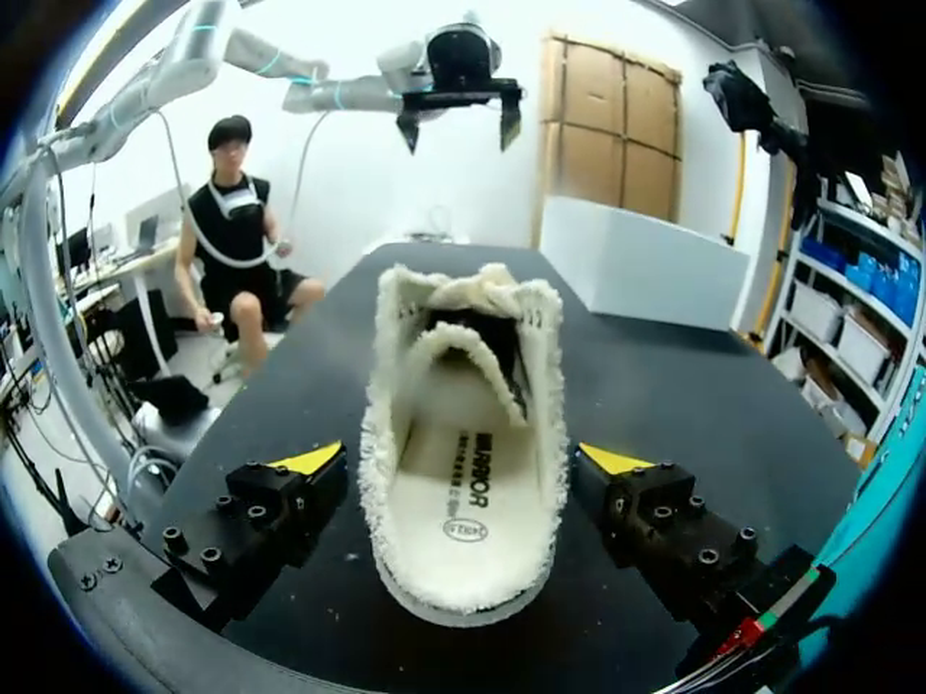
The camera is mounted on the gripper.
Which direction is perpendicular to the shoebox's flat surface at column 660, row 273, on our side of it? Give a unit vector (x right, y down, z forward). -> x=-0.05, y=0.52, z=-0.86
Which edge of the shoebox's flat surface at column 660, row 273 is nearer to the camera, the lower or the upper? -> upper
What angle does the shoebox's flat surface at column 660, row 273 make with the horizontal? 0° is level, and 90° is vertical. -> 89°
